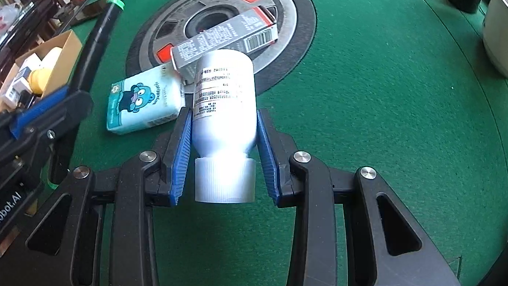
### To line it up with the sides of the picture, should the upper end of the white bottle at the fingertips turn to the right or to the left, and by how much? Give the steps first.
Ends: upper (223, 49); lower (226, 203)
Result: turn it to the right by 1 degree

